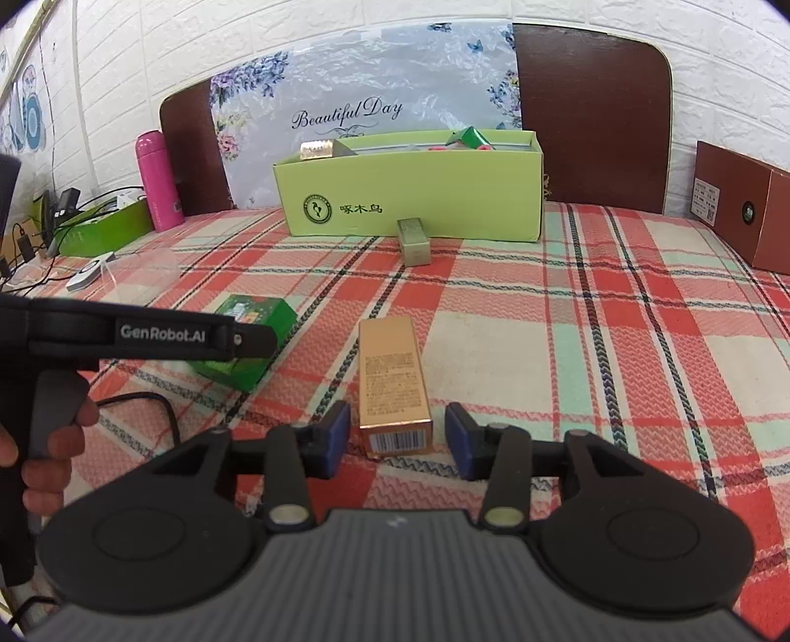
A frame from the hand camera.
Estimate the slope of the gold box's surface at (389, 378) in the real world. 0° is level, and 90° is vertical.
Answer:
1 deg.
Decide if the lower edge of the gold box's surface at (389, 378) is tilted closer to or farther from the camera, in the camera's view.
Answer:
Closer.
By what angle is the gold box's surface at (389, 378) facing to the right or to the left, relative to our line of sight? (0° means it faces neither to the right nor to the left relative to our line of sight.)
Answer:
Left by 11 deg.
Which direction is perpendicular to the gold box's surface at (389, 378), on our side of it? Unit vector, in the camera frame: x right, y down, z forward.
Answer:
(-0.12, -0.81, -0.57)
